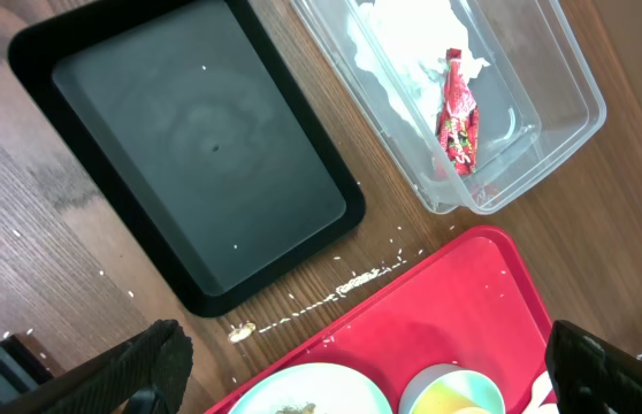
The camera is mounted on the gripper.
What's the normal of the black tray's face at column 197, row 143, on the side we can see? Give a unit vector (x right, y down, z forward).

x=0.17, y=0.01, z=-0.99

